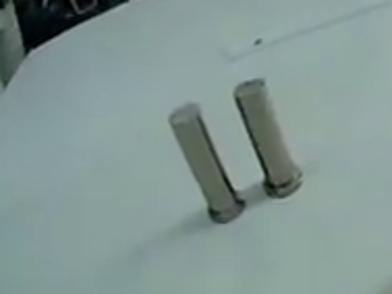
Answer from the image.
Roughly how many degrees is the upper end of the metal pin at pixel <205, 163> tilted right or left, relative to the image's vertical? left by 25°
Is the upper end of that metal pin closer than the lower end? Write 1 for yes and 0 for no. 1
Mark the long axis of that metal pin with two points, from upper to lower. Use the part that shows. <180, 106> and <233, 219>
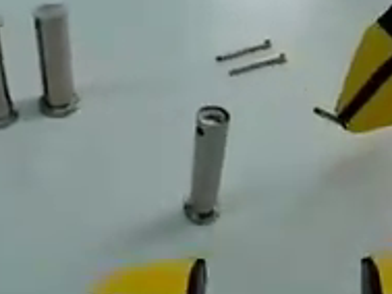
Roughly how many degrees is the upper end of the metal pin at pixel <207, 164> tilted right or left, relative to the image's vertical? right by 7°
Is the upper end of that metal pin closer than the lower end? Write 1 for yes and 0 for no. 1
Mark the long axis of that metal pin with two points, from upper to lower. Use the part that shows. <214, 106> and <200, 223>
